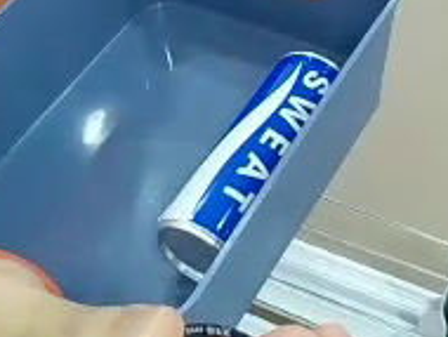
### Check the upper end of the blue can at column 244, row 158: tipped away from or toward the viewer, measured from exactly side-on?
away

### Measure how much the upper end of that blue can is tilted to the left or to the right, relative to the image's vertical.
35 degrees right

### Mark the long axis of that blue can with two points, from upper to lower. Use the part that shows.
column 318, row 52 and column 170, row 264

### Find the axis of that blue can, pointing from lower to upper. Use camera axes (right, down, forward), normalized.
x=0.50, y=-0.71, z=0.50

